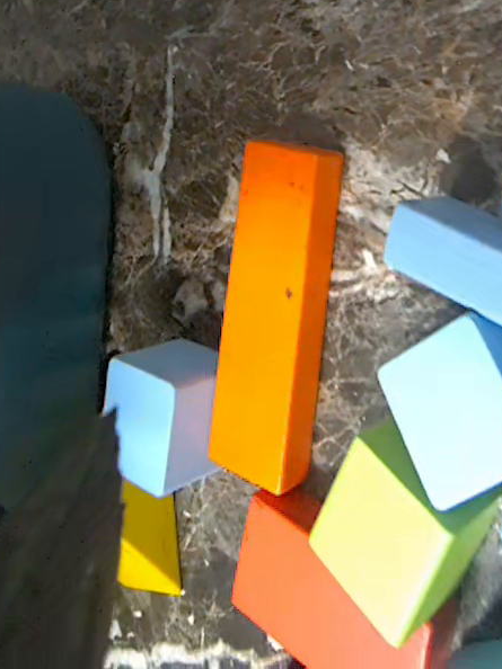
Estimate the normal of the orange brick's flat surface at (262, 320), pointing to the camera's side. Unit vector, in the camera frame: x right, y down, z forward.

x=-0.66, y=0.15, z=-0.73

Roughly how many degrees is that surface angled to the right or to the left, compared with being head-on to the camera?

to the left by 41 degrees

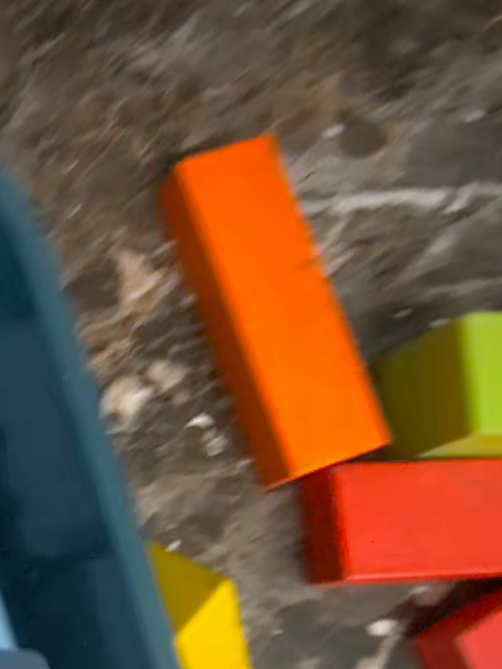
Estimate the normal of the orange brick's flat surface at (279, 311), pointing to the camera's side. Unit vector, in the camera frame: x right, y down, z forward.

x=0.47, y=-0.40, z=-0.79

